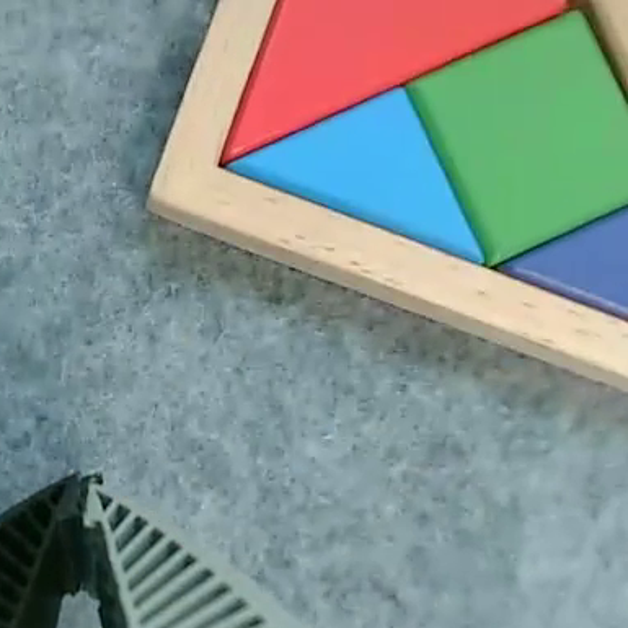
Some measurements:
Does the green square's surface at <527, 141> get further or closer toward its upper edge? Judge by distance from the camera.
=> Further
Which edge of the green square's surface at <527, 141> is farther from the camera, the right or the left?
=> Right
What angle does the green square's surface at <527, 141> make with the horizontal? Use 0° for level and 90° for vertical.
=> 1 deg
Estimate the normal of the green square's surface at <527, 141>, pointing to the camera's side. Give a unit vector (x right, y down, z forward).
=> (0.30, -0.15, -0.94)
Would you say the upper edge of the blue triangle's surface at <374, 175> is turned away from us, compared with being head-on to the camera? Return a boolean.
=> True
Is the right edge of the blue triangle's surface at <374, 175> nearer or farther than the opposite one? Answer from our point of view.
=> Farther
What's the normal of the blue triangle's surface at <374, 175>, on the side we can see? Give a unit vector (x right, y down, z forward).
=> (0.31, -0.15, -0.94)
